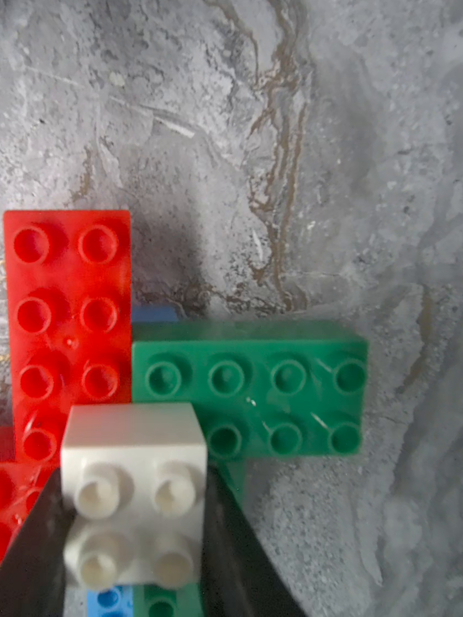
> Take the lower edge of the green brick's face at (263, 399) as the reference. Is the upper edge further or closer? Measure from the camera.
closer
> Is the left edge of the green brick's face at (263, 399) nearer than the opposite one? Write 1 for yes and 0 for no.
1
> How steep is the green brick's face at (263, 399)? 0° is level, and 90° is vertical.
5 deg
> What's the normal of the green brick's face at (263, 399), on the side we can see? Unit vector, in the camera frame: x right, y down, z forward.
(0.27, 0.18, -0.95)
